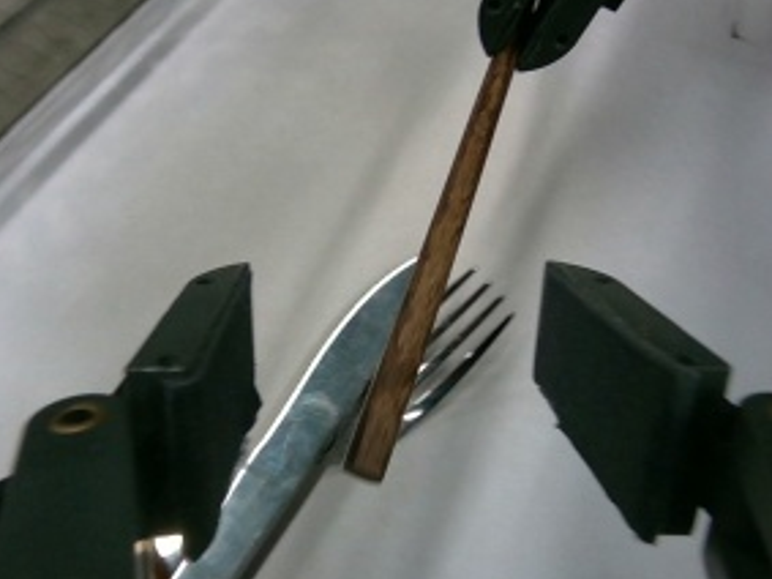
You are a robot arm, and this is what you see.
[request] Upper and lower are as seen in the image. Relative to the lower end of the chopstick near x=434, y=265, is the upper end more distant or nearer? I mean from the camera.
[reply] More distant.
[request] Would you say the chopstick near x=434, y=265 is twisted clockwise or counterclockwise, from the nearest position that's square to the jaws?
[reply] CW.
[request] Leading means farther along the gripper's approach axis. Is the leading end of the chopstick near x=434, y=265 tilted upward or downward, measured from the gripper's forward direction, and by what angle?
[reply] 44° up.
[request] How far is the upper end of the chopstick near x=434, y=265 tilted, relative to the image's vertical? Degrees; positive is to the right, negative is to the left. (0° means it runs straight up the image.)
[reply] 19
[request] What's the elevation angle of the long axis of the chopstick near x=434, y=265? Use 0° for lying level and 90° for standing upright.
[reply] 2°.
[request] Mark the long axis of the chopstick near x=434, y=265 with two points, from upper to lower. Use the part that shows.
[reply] x=509, y=47 and x=360, y=476
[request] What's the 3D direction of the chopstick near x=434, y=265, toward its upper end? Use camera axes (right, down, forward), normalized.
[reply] (0.32, -0.84, 0.43)
